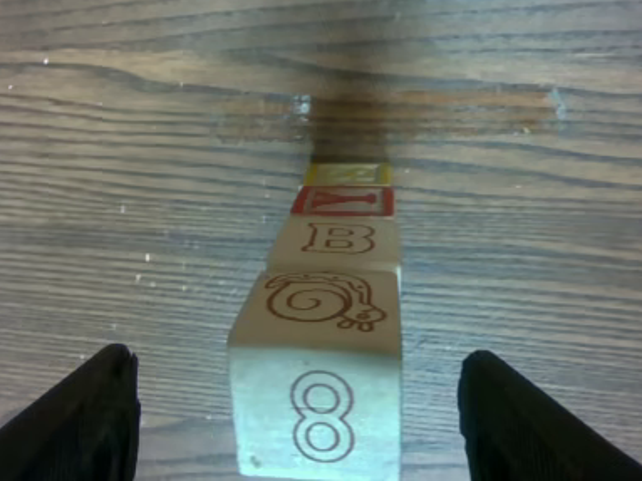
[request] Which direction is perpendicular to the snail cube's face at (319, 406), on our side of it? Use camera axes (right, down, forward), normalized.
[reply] [-0.13, 0.35, -0.93]
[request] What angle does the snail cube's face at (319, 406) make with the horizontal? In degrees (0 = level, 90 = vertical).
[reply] 2°.
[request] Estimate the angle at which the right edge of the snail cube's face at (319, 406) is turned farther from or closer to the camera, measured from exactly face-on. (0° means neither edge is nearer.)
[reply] 10° closer.
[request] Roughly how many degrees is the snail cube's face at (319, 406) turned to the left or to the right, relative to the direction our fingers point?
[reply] 8° left.
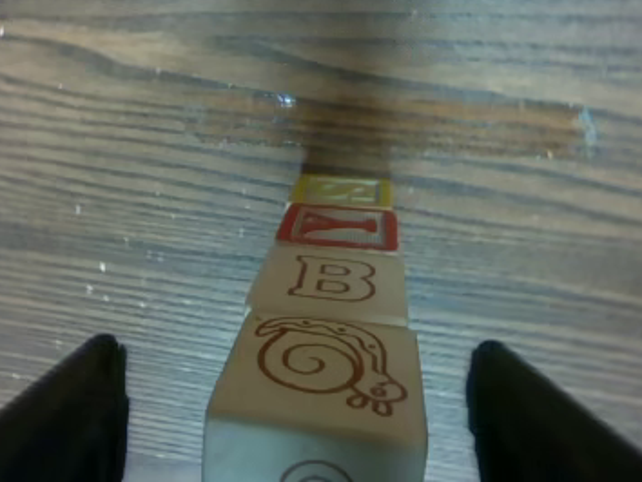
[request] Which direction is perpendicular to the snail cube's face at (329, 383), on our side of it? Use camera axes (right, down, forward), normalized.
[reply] [0.05, -0.92, -0.38]
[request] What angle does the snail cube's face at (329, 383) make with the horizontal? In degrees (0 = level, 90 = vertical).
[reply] 90°.
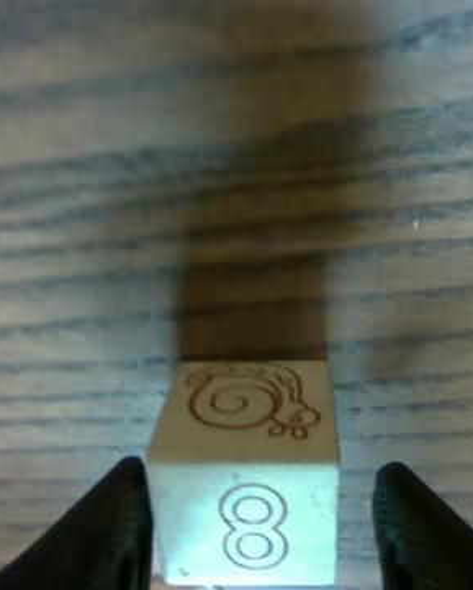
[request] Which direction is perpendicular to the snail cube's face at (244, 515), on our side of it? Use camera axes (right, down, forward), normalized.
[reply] [-0.10, 0.31, -0.94]
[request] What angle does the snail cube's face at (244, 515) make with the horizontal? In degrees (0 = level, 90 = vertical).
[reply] 5°.
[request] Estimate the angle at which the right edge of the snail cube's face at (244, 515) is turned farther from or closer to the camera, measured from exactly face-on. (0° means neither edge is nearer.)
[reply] 6° closer.
